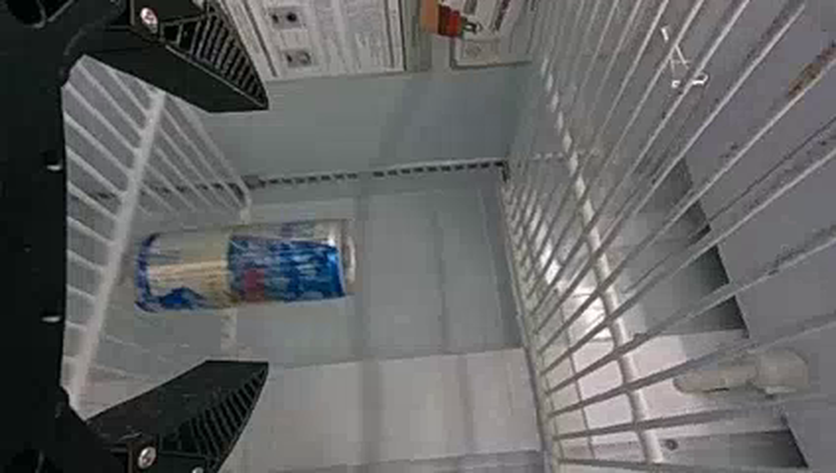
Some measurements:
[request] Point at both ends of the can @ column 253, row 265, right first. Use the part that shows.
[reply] column 354, row 256 and column 134, row 276
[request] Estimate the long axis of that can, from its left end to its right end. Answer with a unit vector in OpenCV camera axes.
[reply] x=1.00, y=-0.09, z=-0.02
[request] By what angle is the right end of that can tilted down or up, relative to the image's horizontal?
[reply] 5 deg up
